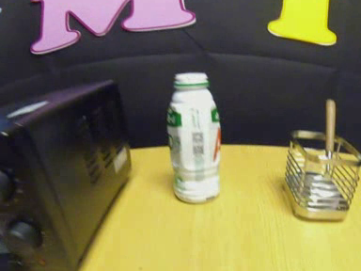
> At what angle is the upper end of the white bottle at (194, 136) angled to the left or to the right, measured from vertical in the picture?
2° left
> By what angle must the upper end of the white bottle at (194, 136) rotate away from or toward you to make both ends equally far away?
turn it 14° away from me
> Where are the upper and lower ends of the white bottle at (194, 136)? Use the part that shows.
(192, 72) and (197, 202)
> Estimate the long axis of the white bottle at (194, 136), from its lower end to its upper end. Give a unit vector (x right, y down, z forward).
x=-0.06, y=-0.98, z=-0.21
